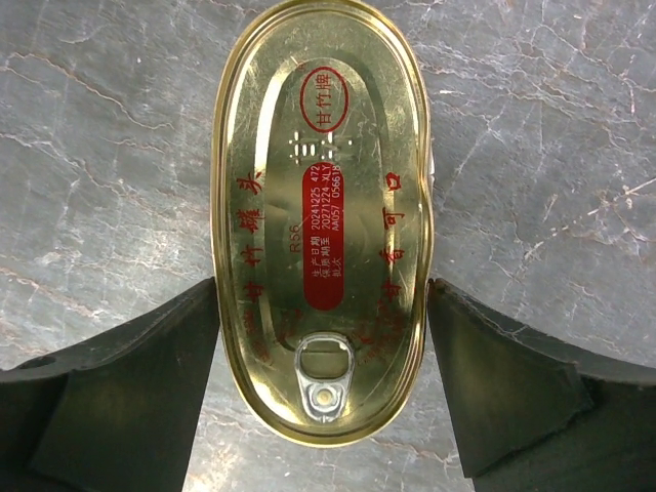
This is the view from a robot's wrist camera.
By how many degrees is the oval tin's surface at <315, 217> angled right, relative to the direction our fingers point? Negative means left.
1
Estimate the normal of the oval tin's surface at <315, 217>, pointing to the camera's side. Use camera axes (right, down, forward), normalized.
x=0.02, y=0.16, z=-0.99
